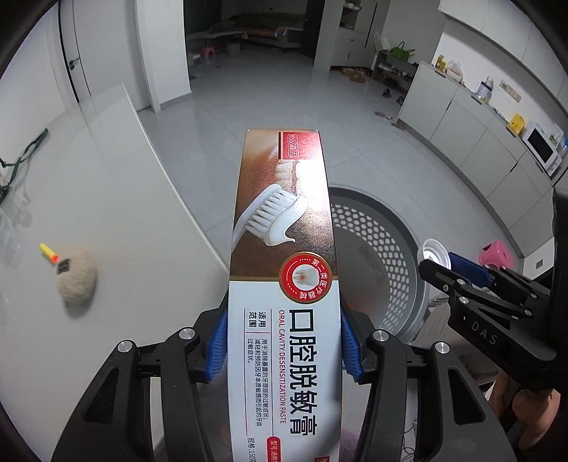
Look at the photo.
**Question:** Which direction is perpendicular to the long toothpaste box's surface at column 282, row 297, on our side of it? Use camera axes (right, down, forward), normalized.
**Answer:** [0.01, -0.42, -0.91]

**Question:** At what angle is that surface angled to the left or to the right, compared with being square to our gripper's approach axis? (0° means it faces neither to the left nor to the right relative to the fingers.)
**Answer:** 0°.

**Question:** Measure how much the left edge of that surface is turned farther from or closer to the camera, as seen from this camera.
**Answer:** 0°.

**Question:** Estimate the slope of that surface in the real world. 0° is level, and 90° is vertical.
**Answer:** 9°.

